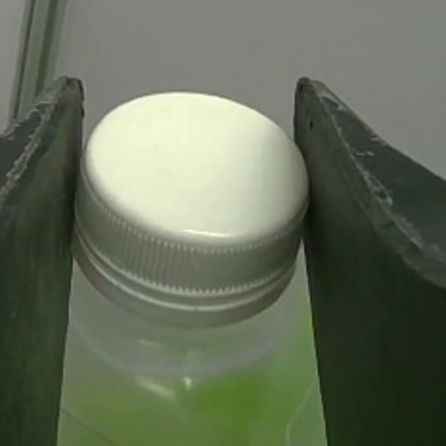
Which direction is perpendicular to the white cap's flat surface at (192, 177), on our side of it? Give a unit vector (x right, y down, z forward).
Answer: (0.15, -0.69, -0.71)
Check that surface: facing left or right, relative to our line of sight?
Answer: right
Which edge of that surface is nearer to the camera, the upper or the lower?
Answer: lower
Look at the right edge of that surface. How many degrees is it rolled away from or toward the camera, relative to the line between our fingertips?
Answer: 8° away
